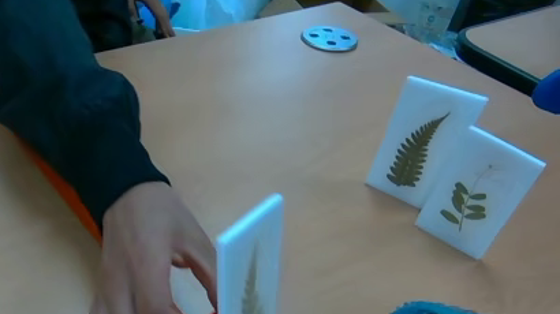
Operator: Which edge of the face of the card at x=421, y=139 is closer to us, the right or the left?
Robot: Right.
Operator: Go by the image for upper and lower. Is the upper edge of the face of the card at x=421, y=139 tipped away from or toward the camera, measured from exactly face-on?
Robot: Toward.
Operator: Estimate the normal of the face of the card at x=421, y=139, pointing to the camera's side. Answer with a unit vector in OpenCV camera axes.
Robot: [-0.41, 0.34, -0.85]
